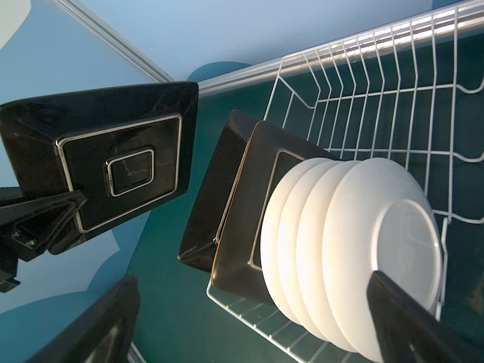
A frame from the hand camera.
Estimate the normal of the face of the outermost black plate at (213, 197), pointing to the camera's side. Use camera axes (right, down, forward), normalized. x=0.07, y=-0.16, z=-0.98
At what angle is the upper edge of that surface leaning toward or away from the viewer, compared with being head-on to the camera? 5° away from the viewer
